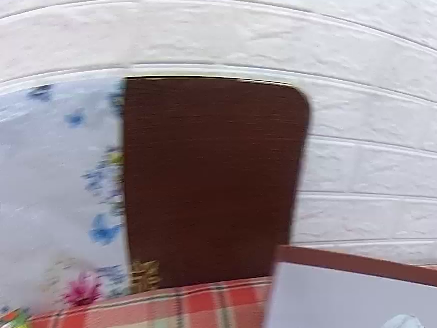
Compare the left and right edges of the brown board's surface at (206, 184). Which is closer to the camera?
The left edge
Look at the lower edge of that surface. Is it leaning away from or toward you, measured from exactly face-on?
Away from me
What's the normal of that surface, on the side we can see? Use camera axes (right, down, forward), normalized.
[0.16, 0.23, -0.96]
